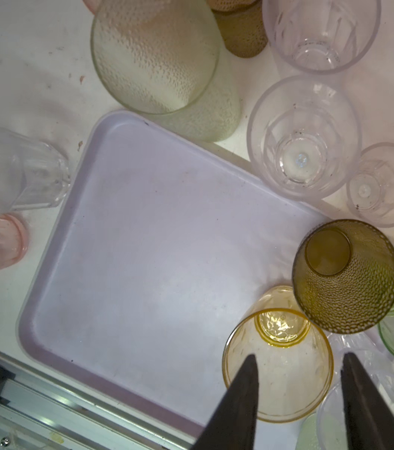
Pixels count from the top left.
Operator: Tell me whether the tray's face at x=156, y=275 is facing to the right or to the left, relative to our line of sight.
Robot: To the left.
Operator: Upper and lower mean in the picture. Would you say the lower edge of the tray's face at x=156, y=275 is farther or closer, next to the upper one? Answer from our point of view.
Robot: Farther.
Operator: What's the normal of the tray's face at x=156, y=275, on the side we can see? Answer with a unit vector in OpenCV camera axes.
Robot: [-0.35, 0.07, -0.93]
